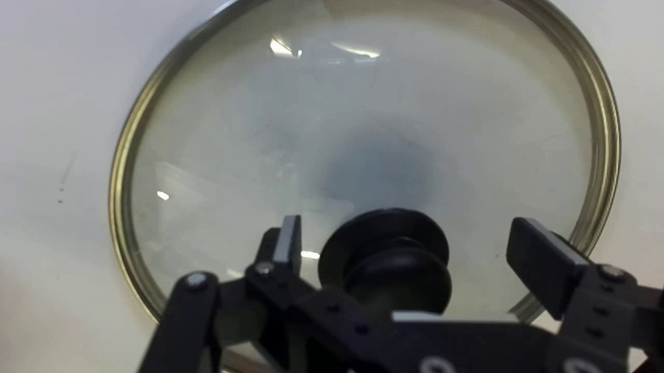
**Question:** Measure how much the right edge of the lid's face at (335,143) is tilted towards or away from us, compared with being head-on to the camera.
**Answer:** 6 degrees away from us

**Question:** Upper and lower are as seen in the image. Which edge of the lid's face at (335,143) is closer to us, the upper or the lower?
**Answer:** the upper edge

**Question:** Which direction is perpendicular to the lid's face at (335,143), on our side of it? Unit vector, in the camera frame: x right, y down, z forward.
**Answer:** x=0.09, y=0.45, z=-0.89

